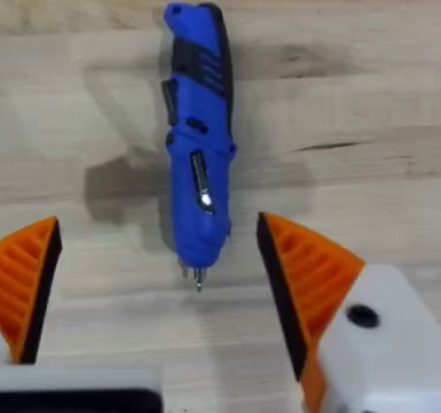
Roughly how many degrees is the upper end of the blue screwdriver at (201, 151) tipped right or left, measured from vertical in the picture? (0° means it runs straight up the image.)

0°

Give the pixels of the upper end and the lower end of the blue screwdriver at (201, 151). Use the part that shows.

(202, 1) and (200, 290)

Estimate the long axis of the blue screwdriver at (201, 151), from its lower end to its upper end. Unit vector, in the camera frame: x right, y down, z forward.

(0.01, -0.99, -0.15)

